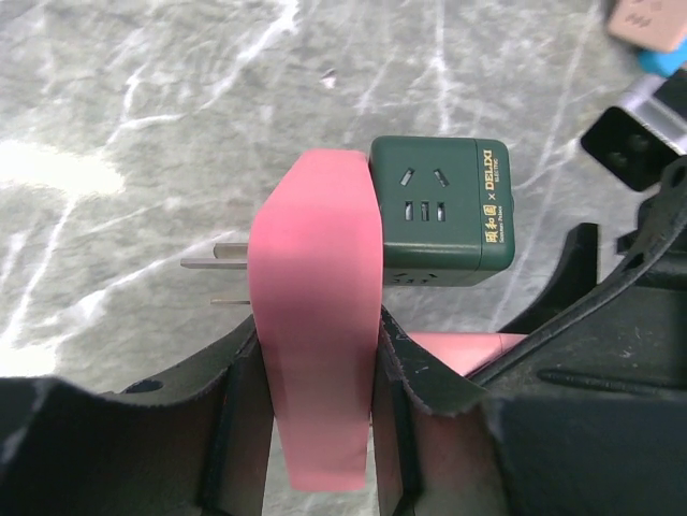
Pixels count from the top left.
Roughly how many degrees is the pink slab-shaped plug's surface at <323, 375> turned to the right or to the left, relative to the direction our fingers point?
to the right by 2°
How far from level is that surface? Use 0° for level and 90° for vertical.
41°
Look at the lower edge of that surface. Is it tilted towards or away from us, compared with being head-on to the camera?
away from us
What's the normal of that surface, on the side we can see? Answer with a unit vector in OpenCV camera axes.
[0.03, 0.62, -0.78]
